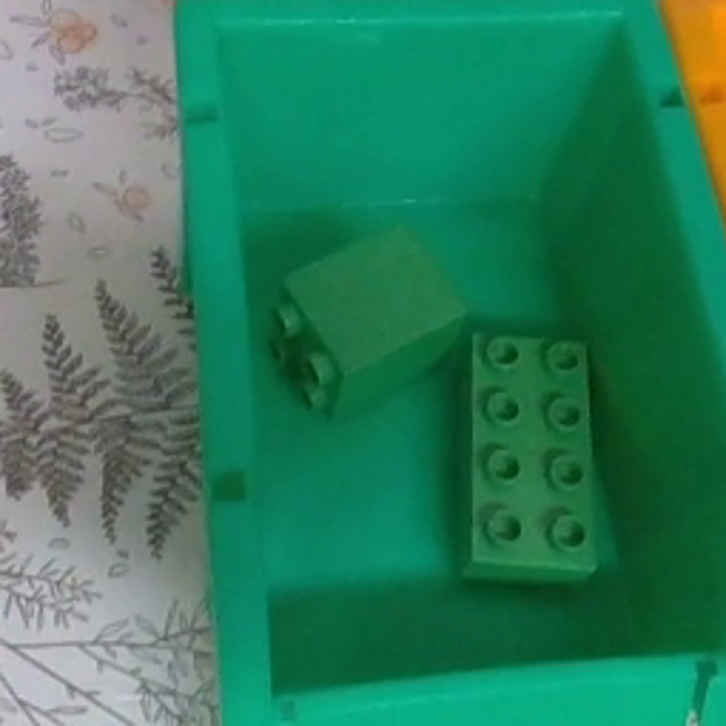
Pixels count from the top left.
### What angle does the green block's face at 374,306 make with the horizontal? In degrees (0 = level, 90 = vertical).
4°.

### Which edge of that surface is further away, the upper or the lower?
The upper edge.

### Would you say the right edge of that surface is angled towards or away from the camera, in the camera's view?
Away from the camera.

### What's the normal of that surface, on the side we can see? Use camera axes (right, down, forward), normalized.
(0.15, -0.38, -0.91)

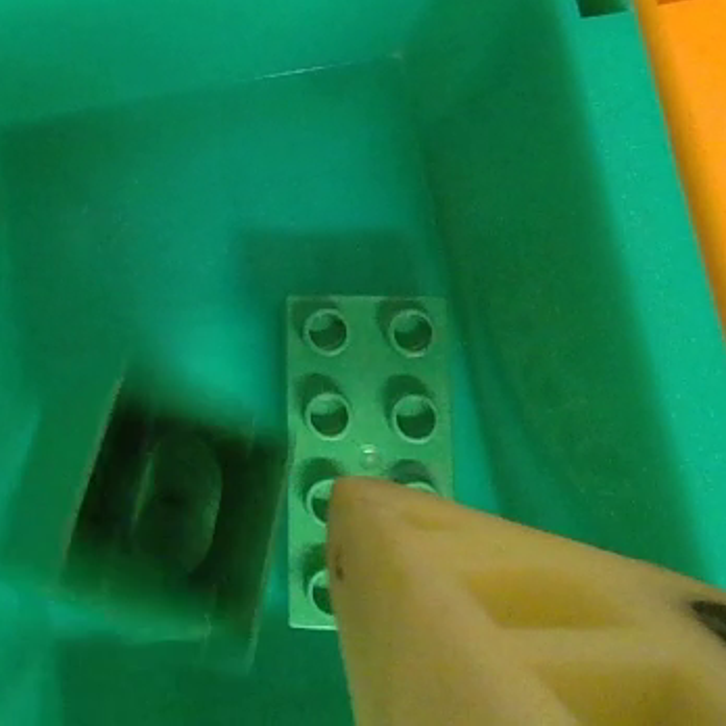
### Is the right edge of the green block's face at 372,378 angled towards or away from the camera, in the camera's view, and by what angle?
7° away from the camera.

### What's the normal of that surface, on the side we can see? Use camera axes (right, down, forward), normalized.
(0.12, -0.02, -0.99)

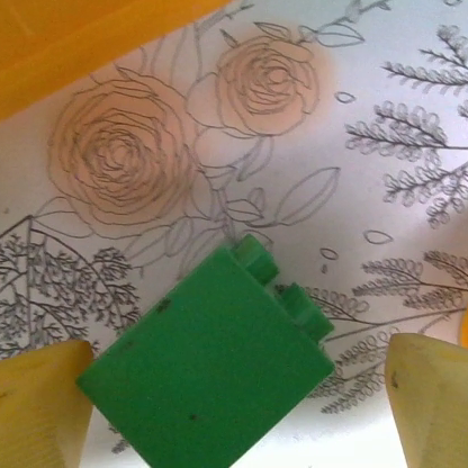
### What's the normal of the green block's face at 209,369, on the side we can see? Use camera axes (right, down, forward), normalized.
(0.07, 0.05, -1.00)

